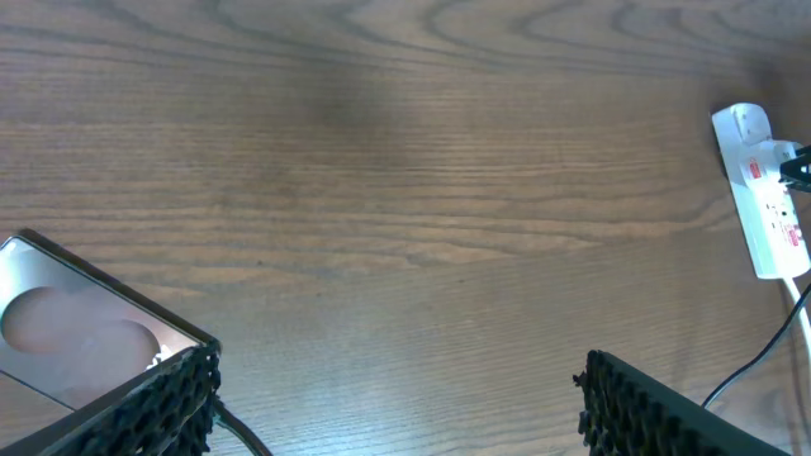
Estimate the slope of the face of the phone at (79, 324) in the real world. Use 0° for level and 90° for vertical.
2°
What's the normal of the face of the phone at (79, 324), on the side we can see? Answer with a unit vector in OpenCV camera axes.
x=0.26, y=-0.17, z=-0.95
